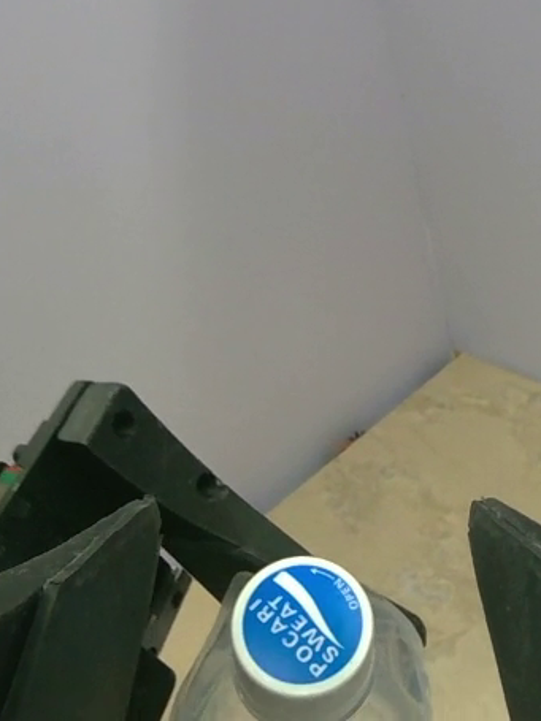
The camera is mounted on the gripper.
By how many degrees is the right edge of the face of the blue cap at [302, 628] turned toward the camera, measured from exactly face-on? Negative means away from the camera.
5

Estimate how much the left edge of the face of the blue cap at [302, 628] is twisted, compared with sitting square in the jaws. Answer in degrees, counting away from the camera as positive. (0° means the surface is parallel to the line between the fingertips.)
4

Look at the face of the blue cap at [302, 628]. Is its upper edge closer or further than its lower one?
further

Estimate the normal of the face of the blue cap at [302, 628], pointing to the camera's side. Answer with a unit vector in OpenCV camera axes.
x=-0.12, y=-0.64, z=-0.76

